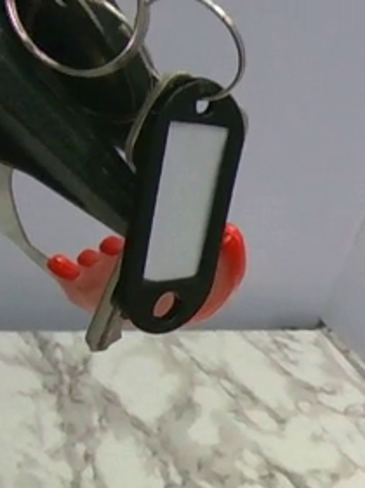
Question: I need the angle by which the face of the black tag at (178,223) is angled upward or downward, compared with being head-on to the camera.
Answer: Down by 20°

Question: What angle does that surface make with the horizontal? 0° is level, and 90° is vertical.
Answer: 77°

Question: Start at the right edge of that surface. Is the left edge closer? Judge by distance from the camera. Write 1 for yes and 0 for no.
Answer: 1

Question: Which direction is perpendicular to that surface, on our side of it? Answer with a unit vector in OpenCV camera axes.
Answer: x=0.45, y=0.32, z=-0.83

